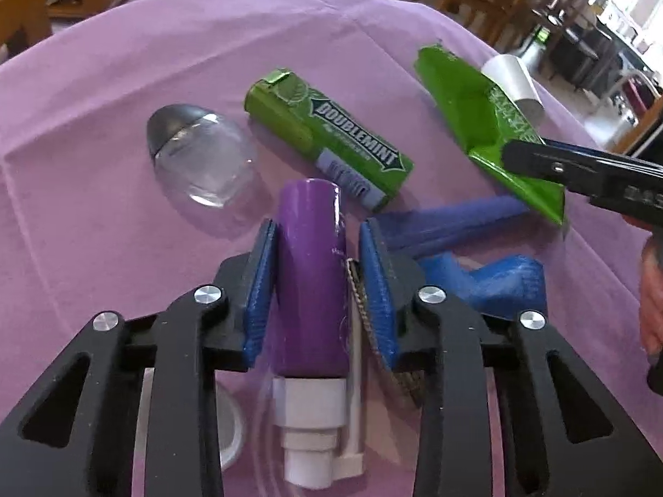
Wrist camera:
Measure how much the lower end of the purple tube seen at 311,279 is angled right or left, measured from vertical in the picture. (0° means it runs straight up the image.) 1 degree left
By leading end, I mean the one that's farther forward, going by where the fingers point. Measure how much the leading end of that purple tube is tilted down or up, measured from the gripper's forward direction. 44 degrees up
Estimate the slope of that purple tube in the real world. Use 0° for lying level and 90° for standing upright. 8 degrees
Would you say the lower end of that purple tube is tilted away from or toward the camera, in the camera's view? Toward
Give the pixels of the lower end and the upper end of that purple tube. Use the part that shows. 309,378 and 314,178
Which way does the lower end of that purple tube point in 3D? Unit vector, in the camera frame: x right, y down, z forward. (0.00, 0.97, -0.25)
